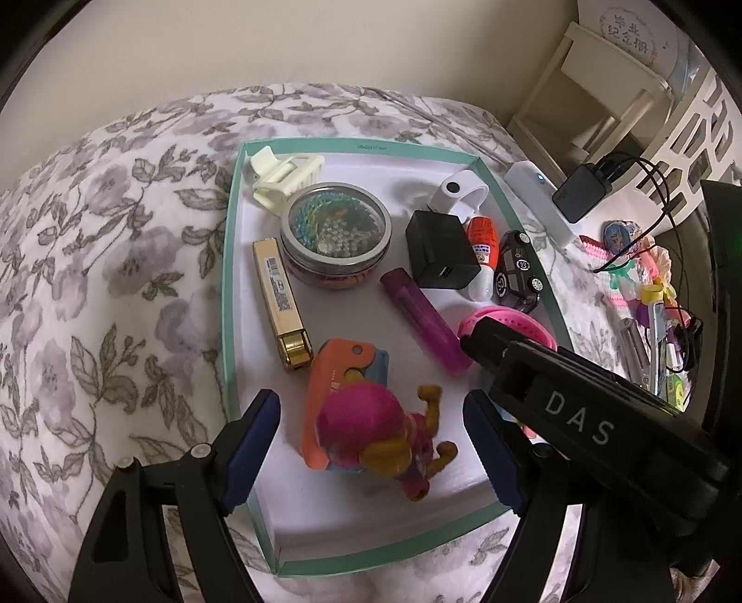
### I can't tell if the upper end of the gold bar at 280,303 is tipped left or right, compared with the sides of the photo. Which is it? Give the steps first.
Ends: upper 261,239; lower 302,367
Result: left

